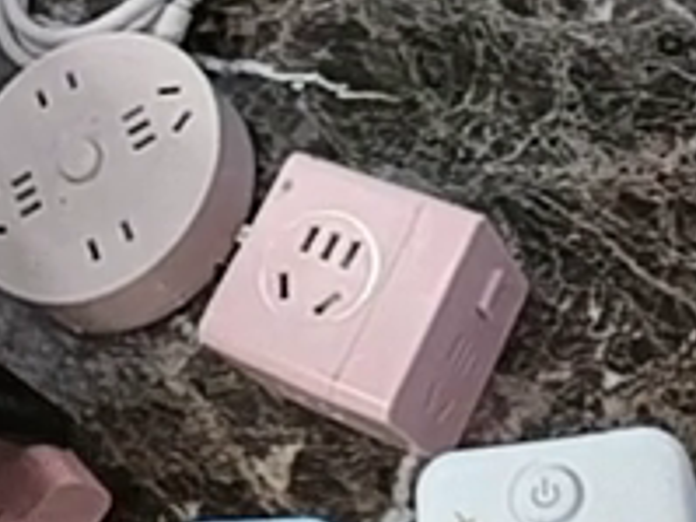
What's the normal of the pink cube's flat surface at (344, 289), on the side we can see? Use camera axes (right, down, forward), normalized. (-0.34, -0.35, -0.87)
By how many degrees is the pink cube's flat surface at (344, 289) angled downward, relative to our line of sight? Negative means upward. -21
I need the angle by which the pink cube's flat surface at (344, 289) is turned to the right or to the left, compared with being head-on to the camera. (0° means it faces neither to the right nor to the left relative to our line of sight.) left by 21°
